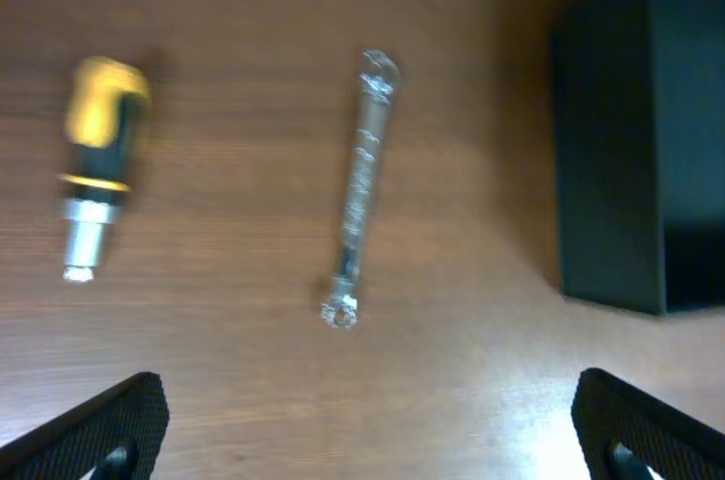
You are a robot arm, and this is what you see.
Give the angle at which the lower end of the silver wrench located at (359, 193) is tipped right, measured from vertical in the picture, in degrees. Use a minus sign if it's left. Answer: -9
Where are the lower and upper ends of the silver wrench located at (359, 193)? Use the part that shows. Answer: (338, 328) and (382, 51)
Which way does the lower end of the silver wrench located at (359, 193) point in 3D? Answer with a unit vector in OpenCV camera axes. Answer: x=-0.15, y=0.99, z=-0.01
